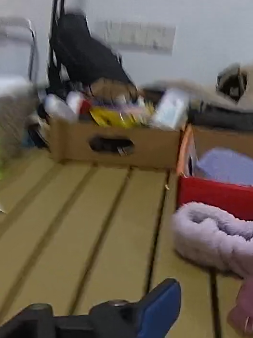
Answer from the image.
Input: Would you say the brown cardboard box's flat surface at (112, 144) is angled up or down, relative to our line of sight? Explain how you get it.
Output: Normal (right, down, forward): (-0.16, 0.39, -0.91)
Result: down
